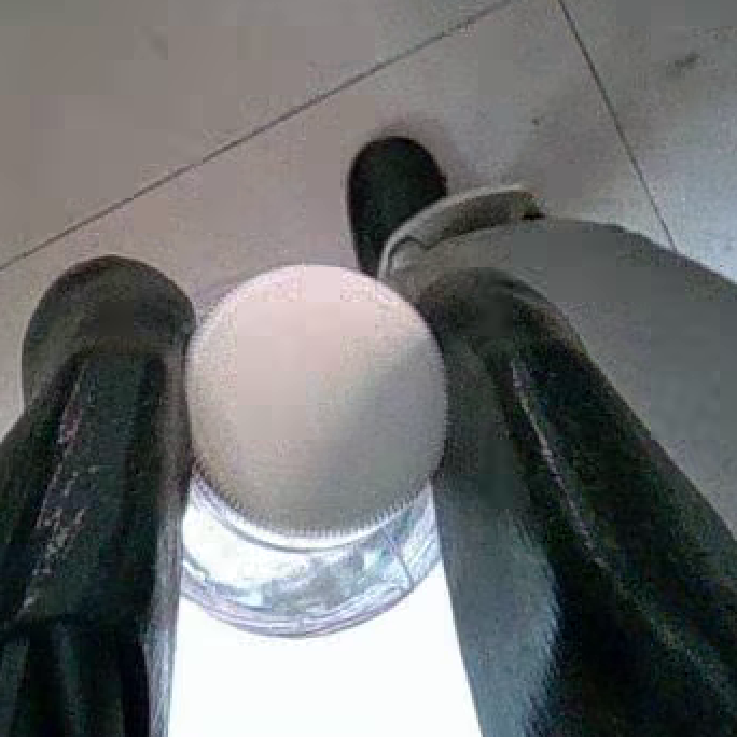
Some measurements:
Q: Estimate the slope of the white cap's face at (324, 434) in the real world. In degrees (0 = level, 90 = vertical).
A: 29 degrees
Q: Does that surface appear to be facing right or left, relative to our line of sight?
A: right
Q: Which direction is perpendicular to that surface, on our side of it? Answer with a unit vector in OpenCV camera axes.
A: [0.23, -0.09, -0.97]
